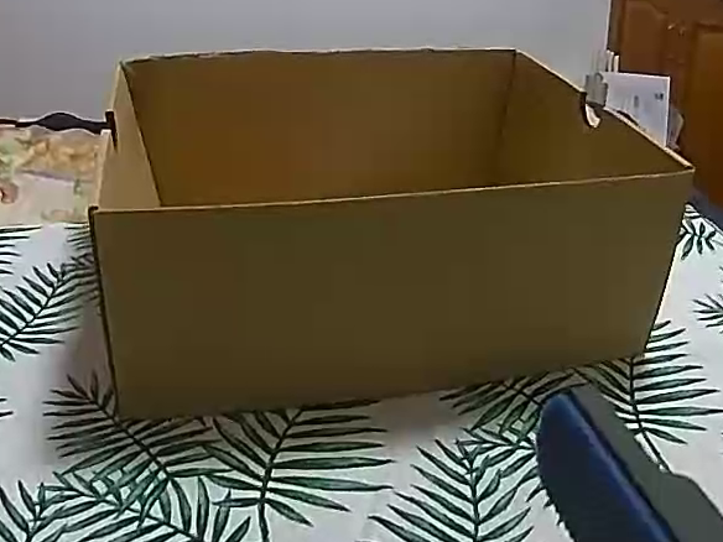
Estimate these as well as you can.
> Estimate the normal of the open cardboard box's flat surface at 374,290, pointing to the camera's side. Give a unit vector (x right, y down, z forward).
x=0.24, y=0.56, z=-0.79
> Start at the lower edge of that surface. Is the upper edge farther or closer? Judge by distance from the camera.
Closer
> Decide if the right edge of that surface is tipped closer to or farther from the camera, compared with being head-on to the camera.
Farther from the camera
